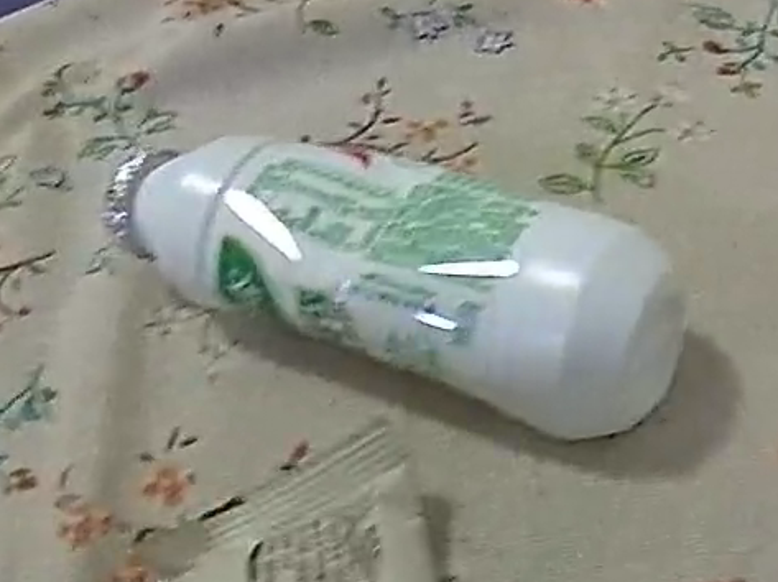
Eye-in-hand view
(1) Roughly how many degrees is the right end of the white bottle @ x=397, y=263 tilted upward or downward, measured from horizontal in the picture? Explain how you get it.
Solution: Ends: right x=673, y=375; left x=110, y=182
Result: down by 19°
